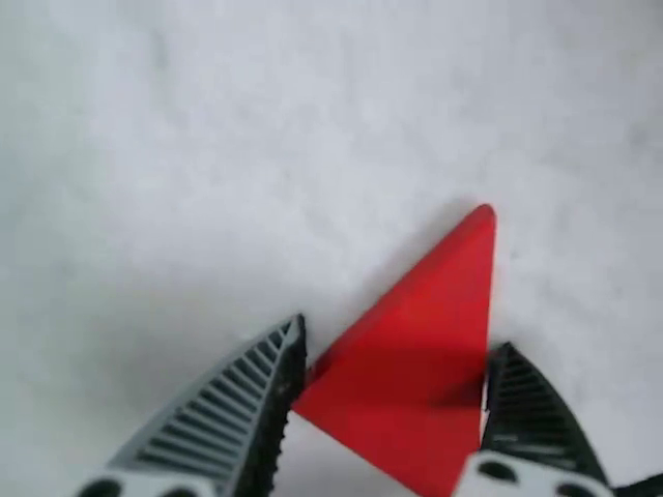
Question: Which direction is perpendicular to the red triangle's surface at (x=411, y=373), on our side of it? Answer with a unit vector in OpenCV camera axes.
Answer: (0.02, 0.49, -0.87)

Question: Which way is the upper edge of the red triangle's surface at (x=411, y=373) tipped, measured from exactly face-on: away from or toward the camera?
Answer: Toward

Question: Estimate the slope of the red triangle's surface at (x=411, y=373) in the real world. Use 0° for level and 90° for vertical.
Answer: 2°

